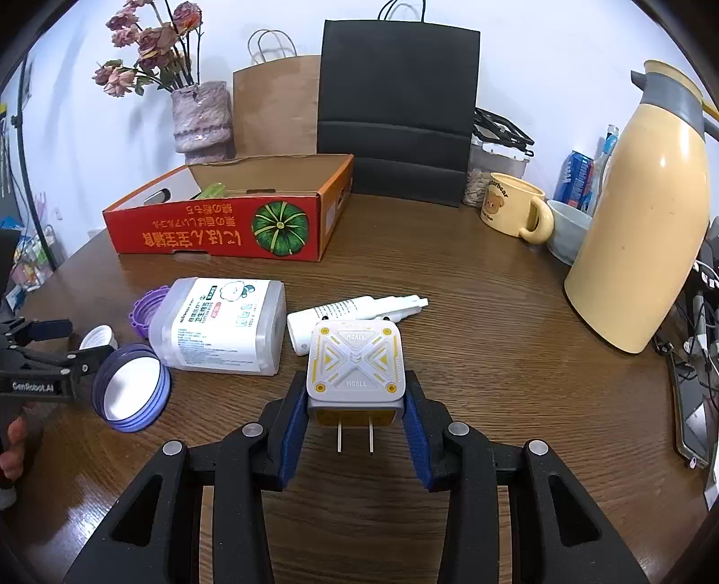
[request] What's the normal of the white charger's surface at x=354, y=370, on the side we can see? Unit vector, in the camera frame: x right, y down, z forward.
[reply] [0.00, -0.68, -0.73]
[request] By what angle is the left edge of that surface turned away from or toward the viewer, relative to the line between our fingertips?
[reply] 1° away
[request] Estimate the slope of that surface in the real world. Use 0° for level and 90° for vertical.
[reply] 9°
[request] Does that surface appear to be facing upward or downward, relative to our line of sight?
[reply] up
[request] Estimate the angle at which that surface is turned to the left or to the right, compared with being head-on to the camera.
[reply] 1° left
